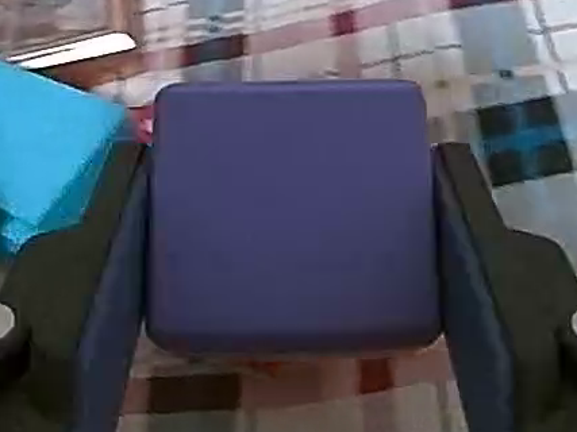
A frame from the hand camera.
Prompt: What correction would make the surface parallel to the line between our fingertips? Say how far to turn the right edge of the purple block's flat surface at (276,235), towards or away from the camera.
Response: turn it towards the camera by 1°

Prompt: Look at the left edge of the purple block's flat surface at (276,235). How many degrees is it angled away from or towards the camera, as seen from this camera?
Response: towards by 1°

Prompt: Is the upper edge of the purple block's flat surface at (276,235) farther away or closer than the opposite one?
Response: farther away

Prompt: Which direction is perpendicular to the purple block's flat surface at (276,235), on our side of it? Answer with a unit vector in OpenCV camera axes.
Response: x=0.03, y=-0.24, z=-0.97

